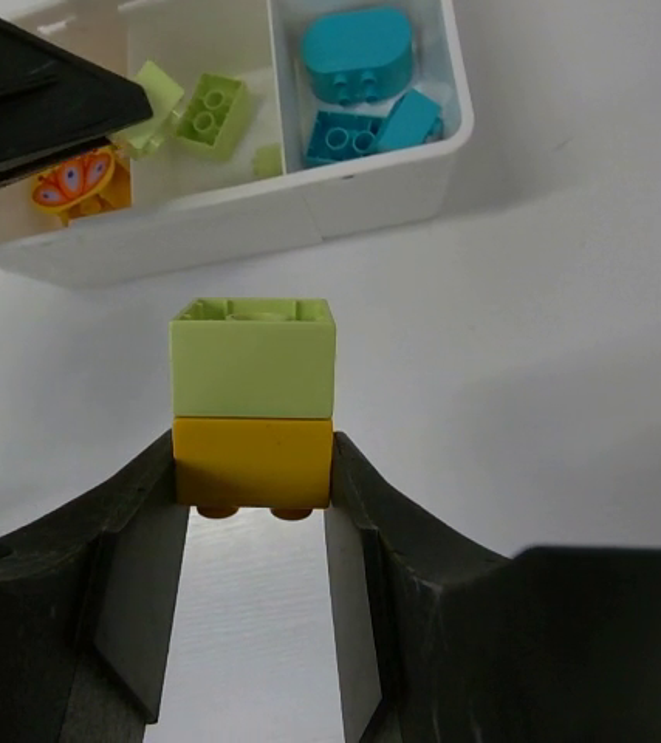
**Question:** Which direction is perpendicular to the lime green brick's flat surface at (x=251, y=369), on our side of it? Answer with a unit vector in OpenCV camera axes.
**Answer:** (0.04, 0.28, -0.96)

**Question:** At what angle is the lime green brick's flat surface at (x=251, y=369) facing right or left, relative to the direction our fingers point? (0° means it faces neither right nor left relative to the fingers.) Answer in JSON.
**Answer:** {"direction": "left", "degrees": 2}

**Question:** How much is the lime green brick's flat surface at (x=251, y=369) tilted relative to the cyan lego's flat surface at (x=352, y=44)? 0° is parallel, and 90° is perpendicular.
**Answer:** 28°

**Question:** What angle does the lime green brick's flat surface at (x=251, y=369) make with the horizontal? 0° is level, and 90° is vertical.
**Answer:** 28°

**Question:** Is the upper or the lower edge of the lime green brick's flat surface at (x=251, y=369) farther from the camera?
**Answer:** The lower edge

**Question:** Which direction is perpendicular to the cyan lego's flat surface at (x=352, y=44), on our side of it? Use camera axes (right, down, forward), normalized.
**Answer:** (-0.16, -0.15, -0.98)

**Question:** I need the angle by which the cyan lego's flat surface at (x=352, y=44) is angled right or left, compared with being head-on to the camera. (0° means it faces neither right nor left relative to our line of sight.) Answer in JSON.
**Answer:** {"direction": "left", "degrees": 10}

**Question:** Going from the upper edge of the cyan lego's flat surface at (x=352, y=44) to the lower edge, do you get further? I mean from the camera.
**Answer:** No

